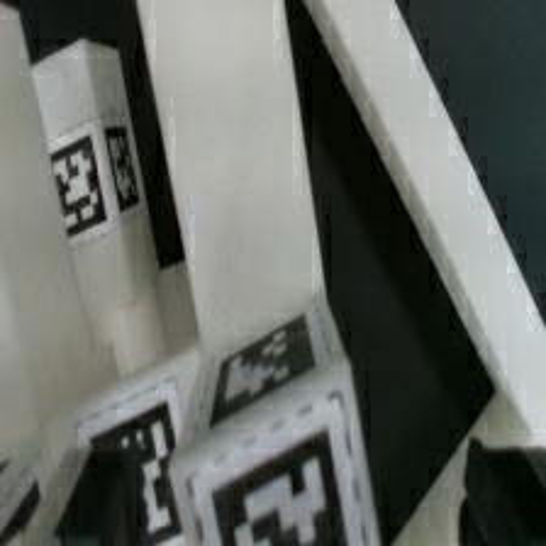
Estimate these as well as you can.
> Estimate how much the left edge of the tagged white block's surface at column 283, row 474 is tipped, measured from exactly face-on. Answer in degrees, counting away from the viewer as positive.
-2
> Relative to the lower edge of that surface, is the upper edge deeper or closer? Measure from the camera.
closer
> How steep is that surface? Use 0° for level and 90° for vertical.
1°
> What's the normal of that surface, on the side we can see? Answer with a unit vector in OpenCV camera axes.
x=0.00, y=0.18, z=-0.98
